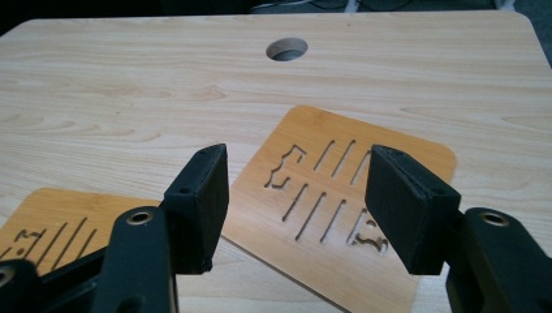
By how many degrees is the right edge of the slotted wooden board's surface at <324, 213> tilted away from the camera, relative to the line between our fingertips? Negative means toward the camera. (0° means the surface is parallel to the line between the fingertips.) -10
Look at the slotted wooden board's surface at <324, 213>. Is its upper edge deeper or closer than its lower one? deeper
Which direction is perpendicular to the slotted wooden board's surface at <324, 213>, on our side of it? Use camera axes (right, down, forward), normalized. (-0.16, -0.60, -0.79)
